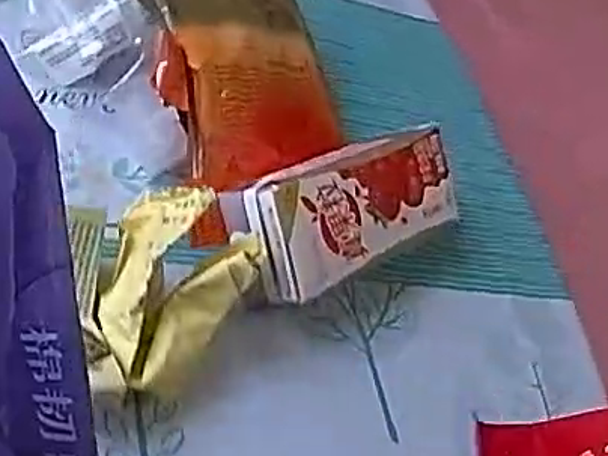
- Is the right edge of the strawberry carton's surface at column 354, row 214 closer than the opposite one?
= No.
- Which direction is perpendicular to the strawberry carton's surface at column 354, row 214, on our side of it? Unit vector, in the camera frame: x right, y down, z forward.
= (0.73, -0.08, -0.68)
